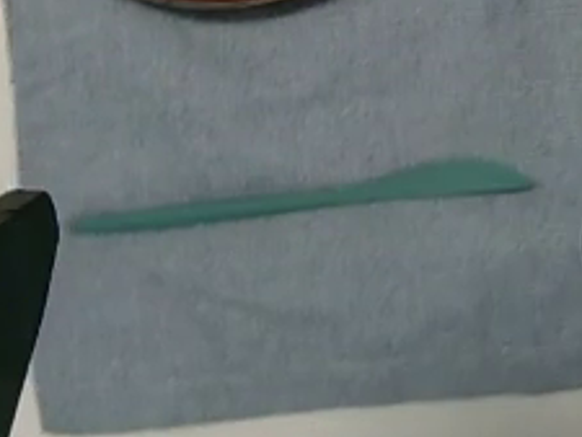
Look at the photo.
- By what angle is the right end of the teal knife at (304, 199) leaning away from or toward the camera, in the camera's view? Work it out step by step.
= Ends: right (532, 168); left (71, 230)
Axis, left to right (right, down, forward): x=0.97, y=-0.13, z=-0.20
Result: toward by 11 deg
